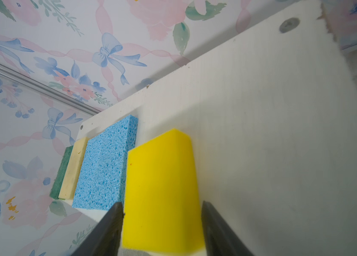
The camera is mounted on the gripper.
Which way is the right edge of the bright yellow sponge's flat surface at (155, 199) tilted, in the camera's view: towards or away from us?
towards
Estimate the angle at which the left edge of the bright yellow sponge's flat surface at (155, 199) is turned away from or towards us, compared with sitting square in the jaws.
away by 40°
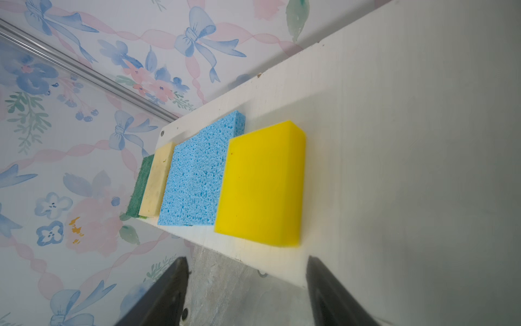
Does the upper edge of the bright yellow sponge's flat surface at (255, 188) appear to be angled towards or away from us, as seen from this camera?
away
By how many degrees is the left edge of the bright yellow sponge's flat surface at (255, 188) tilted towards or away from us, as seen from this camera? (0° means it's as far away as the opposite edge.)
away by 39°
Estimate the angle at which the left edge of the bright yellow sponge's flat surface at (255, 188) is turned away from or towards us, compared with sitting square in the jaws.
away by 41°
